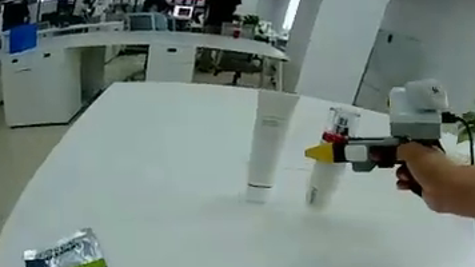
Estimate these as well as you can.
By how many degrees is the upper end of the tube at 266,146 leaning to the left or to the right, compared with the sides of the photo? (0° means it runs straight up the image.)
Right by 12°
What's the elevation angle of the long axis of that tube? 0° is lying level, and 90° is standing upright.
88°
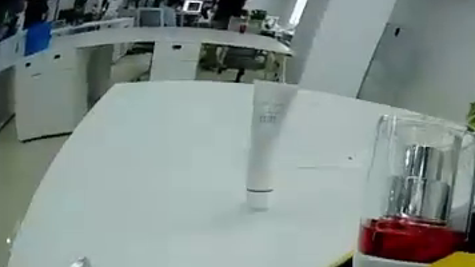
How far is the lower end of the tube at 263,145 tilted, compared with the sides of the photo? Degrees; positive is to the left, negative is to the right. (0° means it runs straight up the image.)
8
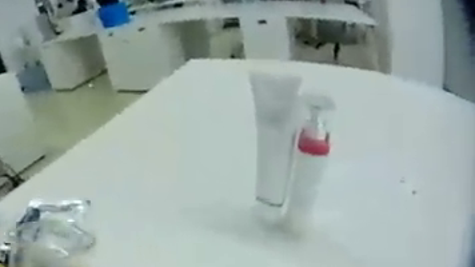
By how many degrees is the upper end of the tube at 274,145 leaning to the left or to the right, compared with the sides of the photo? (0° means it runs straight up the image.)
Right by 1°
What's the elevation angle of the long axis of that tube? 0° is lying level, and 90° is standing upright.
86°
